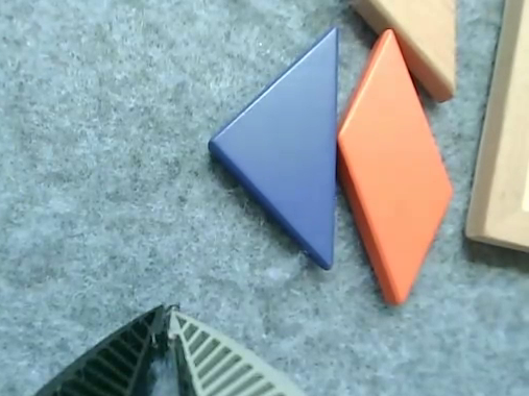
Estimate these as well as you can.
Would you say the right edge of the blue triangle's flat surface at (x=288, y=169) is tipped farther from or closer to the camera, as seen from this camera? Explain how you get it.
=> Normal (right, down, forward): x=0.19, y=-0.13, z=-0.97
Result: farther from the camera
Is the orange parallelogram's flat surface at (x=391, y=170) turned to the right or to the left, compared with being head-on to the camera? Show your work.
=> Normal (right, down, forward): x=0.21, y=-0.13, z=-0.97
Result: to the right
